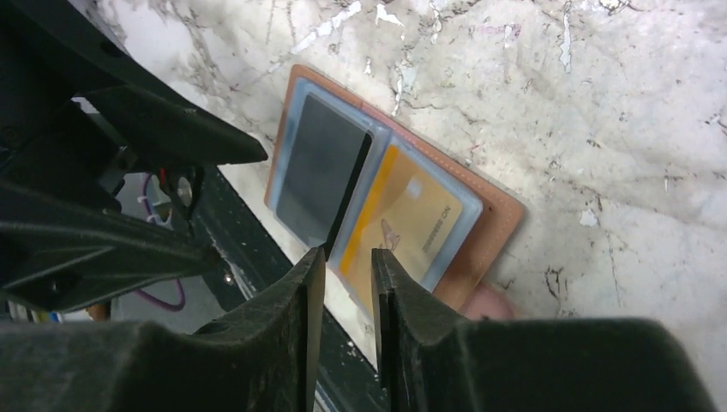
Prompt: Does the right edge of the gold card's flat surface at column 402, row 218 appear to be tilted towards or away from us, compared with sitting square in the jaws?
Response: Towards us

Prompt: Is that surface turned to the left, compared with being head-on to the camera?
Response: Yes

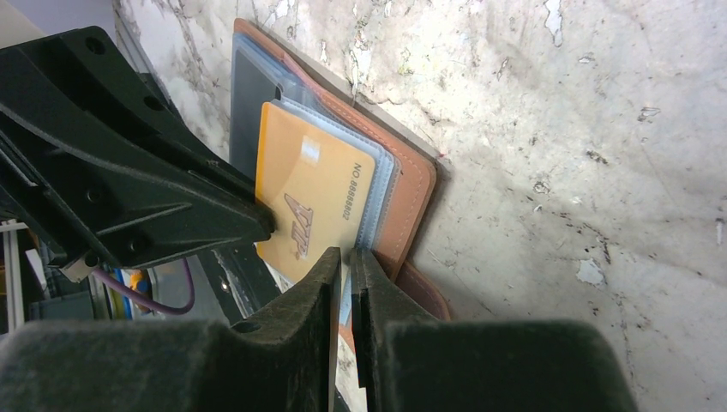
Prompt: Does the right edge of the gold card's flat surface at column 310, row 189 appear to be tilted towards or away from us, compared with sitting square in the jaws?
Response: Towards us

